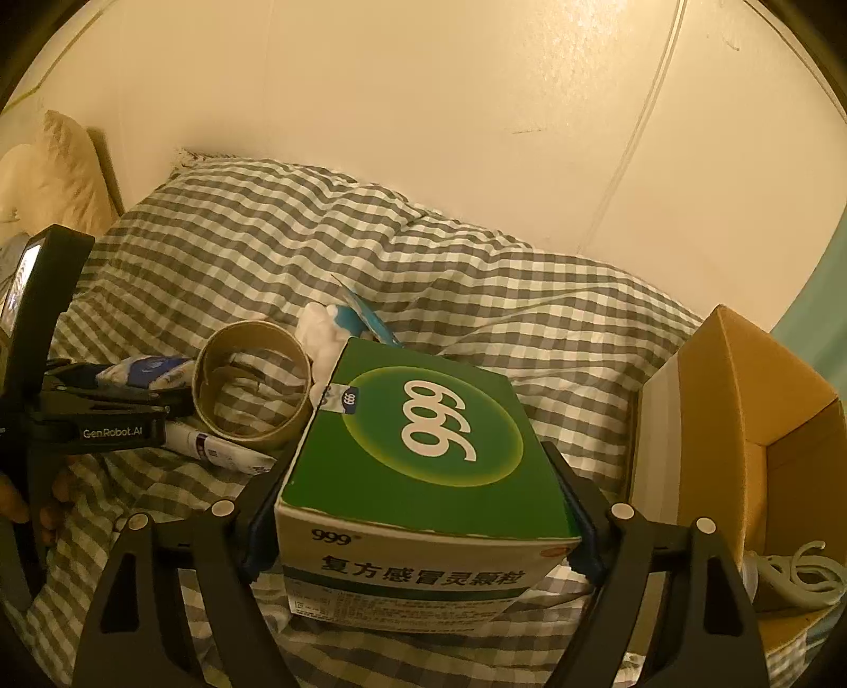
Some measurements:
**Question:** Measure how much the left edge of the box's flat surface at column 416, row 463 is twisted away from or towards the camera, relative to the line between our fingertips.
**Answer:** towards by 14 degrees

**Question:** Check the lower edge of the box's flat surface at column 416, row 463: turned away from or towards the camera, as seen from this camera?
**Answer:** towards

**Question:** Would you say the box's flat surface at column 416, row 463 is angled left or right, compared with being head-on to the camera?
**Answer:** right

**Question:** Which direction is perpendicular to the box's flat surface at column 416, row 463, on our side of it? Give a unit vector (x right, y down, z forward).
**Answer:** x=0.25, y=-0.87, z=-0.42

